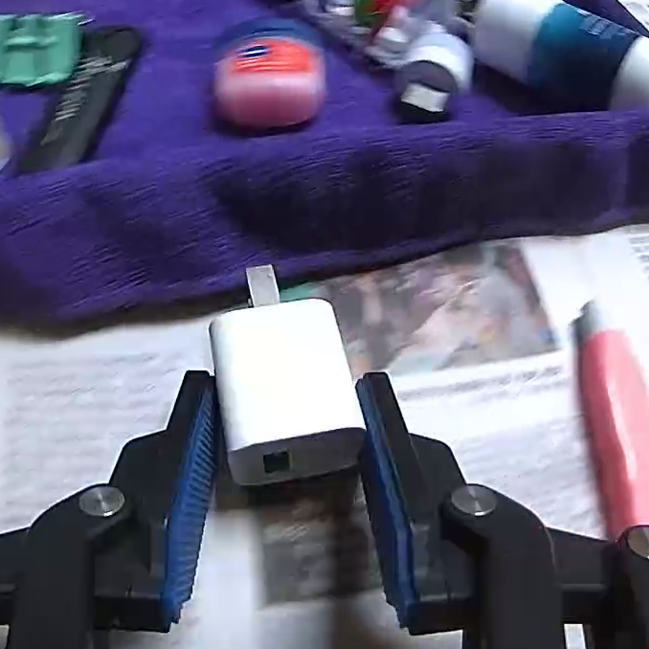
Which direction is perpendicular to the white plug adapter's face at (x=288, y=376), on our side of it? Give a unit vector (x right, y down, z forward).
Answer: [0.07, -0.49, -0.87]
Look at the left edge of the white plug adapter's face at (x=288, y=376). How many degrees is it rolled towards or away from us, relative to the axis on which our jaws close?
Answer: 0 degrees
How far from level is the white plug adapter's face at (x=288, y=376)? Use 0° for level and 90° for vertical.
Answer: 3 degrees
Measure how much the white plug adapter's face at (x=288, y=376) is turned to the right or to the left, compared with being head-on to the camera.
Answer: 1 degree to the right
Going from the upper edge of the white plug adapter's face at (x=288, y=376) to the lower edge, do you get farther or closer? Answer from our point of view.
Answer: closer
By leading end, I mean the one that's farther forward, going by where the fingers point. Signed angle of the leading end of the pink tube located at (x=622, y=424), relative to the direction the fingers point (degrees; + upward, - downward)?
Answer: 36
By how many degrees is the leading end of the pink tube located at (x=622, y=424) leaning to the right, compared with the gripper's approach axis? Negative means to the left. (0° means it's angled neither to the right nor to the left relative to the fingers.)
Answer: 2
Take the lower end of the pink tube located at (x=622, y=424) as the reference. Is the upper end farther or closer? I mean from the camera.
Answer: farther
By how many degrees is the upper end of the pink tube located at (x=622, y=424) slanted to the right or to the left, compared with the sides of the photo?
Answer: 12 degrees to the left
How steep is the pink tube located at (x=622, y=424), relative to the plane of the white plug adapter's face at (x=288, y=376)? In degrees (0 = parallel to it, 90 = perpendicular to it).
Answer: 1 degree
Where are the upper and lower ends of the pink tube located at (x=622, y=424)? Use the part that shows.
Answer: (x=590, y=302) and (x=644, y=547)
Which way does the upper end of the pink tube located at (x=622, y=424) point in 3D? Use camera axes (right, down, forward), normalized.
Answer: [-0.02, -0.86, 0.51]
